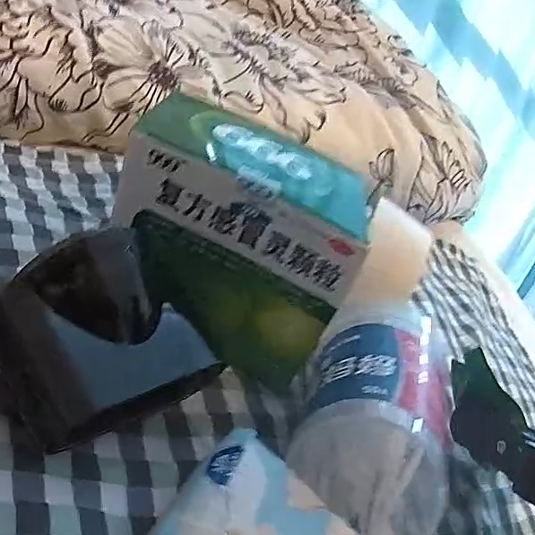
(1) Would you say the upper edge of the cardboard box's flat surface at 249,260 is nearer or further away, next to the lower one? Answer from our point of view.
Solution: Nearer
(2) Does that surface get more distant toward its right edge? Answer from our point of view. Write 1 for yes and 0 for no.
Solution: 0
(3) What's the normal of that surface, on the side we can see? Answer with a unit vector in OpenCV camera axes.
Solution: x=-0.11, y=0.45, z=-0.89
